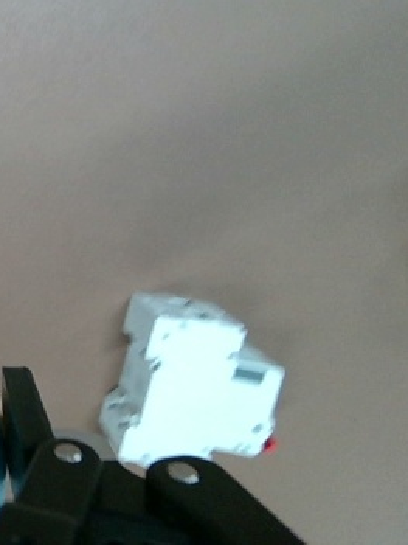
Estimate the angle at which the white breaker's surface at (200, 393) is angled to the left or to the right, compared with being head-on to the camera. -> right by 25 deg
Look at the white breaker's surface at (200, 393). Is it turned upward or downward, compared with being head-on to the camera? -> down
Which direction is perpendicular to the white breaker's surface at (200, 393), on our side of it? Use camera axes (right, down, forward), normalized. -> x=0.40, y=0.25, z=-0.88
